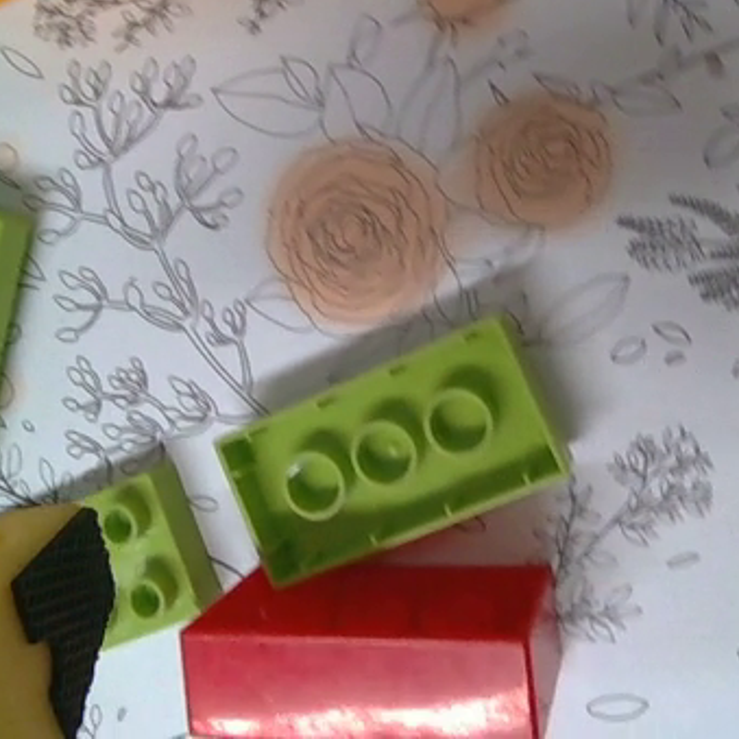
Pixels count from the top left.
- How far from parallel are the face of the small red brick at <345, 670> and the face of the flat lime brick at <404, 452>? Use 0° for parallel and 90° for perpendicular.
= 3 deg.
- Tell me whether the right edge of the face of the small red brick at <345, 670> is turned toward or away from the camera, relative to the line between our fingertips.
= Toward.
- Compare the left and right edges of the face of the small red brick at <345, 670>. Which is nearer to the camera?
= Right.
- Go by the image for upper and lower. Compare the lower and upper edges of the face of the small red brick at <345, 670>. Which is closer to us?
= Upper.
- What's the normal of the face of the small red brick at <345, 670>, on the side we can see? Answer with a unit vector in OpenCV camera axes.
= x=-0.33, y=0.15, z=-0.93
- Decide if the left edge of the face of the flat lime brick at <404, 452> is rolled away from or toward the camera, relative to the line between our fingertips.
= Away.
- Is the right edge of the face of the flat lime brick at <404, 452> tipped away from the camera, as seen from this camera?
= Nope.
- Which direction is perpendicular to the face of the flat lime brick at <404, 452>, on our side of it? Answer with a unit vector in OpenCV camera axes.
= x=-0.34, y=0.09, z=-0.94
